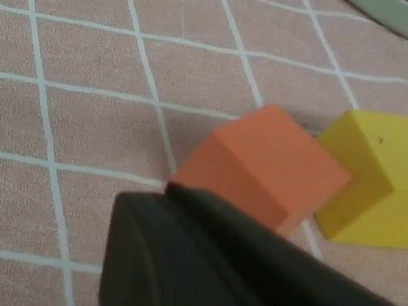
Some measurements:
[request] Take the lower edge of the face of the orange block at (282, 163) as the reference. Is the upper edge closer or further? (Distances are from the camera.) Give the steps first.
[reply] Normal (right, down, forward): (0.49, -0.55, -0.67)
Result: further
